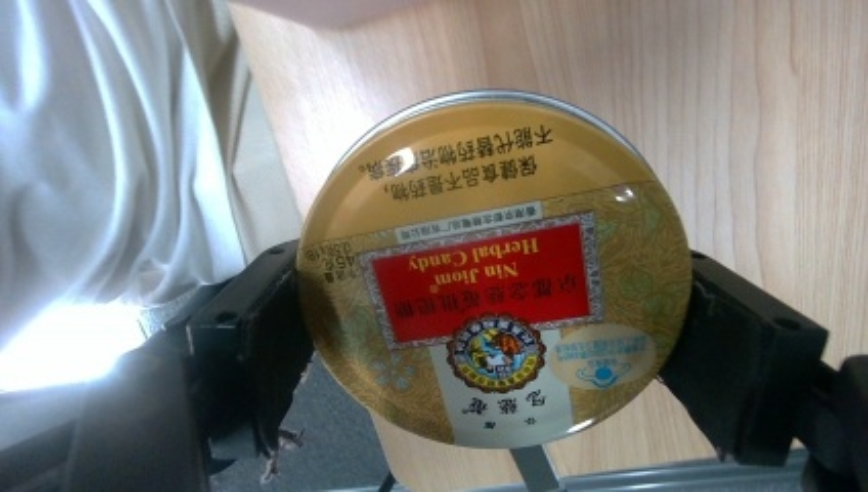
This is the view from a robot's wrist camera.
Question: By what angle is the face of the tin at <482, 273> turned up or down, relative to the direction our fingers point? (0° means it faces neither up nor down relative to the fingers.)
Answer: 2° down

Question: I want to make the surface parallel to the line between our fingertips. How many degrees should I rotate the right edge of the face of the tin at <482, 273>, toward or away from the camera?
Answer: Turn it 5° away from the camera

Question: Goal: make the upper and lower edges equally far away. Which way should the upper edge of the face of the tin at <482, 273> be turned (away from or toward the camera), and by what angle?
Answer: Turn it 23° away from the camera

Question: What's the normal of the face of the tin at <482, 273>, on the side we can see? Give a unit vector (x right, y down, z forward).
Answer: x=-0.08, y=0.34, z=-0.94

